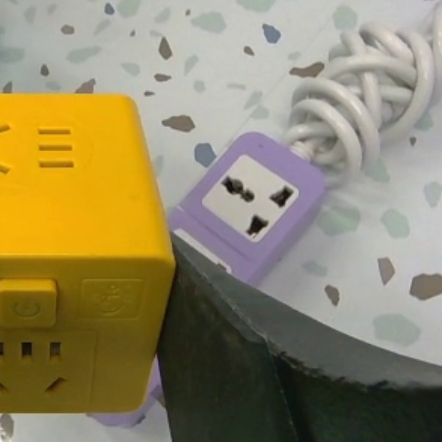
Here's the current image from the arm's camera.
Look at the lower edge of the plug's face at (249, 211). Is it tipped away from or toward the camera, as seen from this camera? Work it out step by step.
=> Normal (right, down, forward): (-0.06, -0.29, -0.95)
Result: toward
